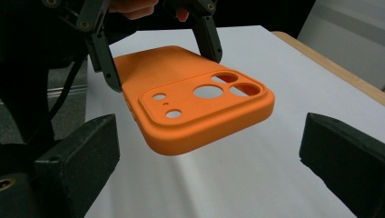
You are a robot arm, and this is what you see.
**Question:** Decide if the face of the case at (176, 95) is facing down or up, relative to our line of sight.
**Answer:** up

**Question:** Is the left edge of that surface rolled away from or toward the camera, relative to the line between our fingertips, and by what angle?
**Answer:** 5 degrees away from the camera

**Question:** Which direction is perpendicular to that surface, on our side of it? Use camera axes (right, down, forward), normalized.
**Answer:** (-0.08, -0.84, -0.53)

